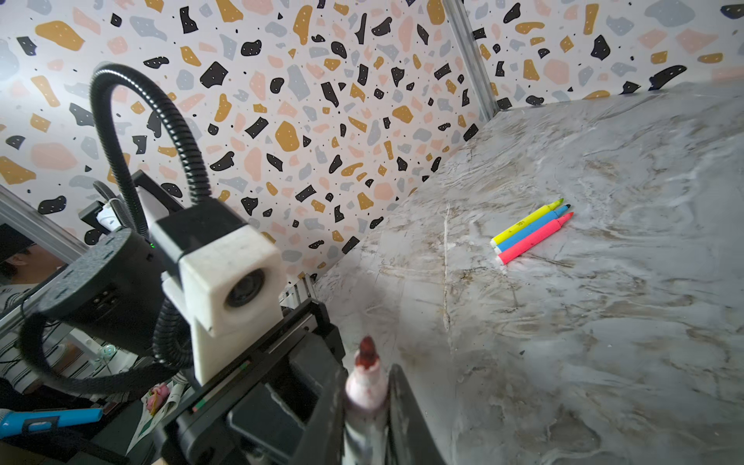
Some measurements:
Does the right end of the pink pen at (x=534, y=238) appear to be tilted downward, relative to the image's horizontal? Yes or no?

No.

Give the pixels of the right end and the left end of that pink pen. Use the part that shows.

(x=573, y=213) and (x=500, y=260)

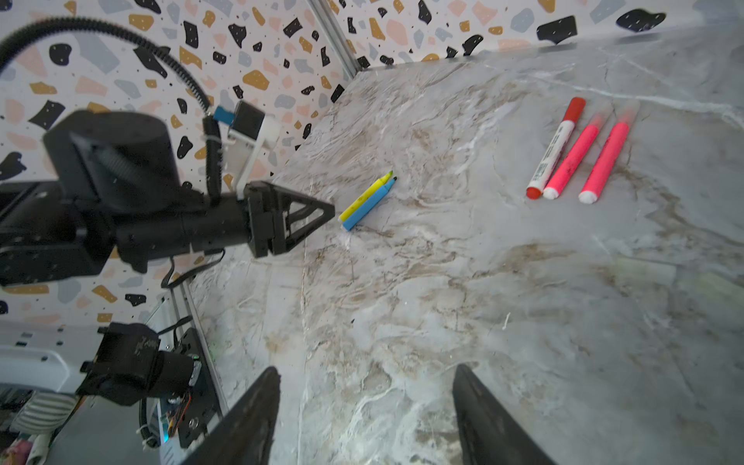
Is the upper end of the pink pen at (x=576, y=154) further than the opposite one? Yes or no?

Yes.

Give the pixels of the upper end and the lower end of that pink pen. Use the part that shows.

(x=610, y=101) and (x=547, y=198)

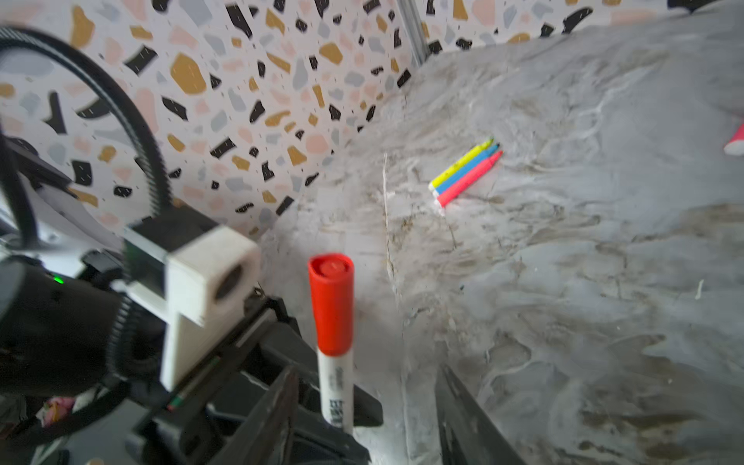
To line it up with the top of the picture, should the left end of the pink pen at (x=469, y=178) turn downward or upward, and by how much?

Turn it up by 39°.

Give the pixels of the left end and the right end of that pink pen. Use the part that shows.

(x=439, y=203) and (x=503, y=151)

